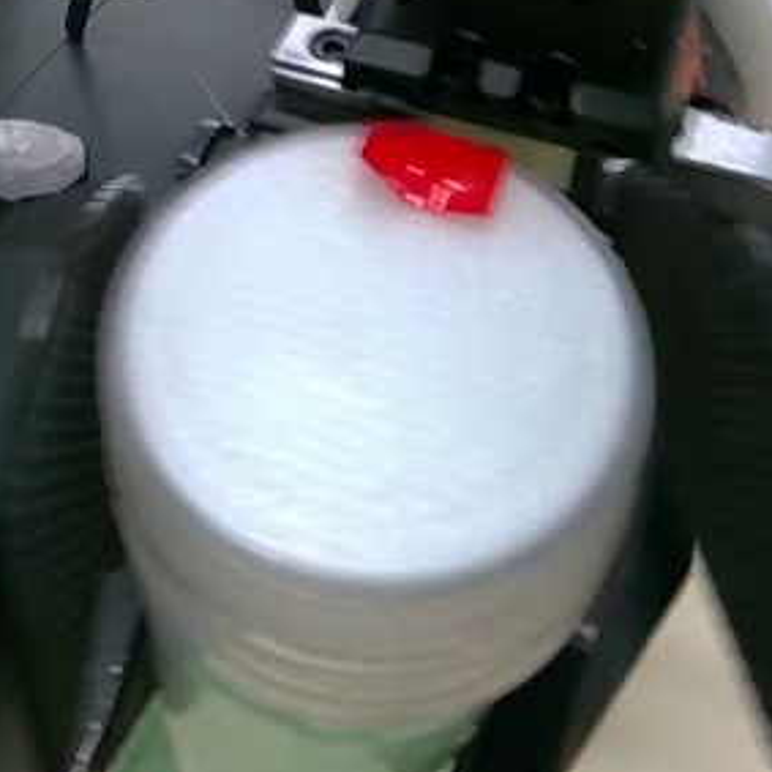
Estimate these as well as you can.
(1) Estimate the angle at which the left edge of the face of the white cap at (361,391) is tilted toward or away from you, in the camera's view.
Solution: toward me by 7 degrees
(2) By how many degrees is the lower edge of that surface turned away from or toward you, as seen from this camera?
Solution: toward me by 29 degrees
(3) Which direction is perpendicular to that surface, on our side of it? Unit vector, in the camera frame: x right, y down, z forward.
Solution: (0.13, -0.49, -0.86)
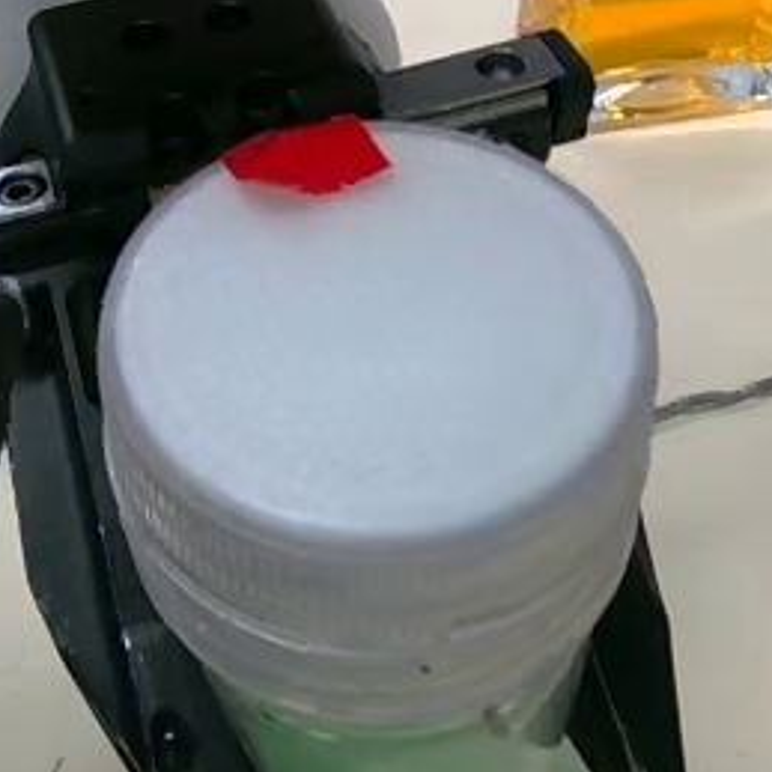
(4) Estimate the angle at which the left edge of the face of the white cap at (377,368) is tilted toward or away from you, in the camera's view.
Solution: away from me by 1 degree
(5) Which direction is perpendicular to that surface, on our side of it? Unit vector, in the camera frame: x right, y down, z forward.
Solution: (0.00, -0.61, -0.80)
